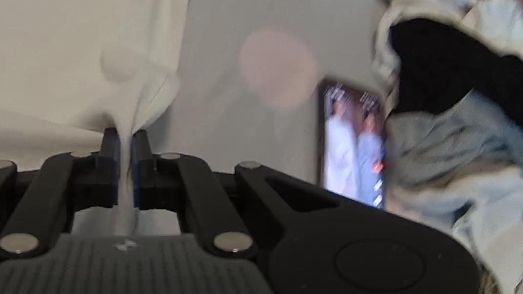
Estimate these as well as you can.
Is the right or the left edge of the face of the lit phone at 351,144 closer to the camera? left
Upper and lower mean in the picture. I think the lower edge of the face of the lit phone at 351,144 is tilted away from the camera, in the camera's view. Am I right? nope
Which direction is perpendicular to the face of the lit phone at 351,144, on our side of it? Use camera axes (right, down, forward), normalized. (0.50, -0.25, -0.83)
